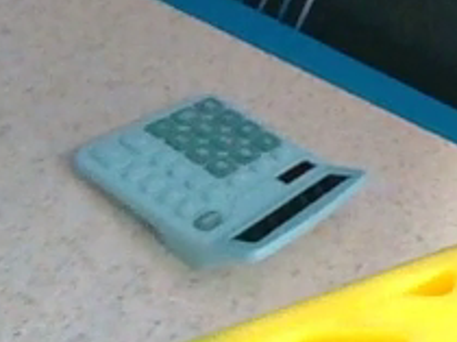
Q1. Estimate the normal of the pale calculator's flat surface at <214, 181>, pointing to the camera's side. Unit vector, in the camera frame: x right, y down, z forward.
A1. [0.17, -0.77, -0.61]

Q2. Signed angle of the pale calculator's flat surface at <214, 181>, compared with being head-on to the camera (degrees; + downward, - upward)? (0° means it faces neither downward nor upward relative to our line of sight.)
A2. -51

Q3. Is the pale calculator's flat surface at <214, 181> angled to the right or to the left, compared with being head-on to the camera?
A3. right

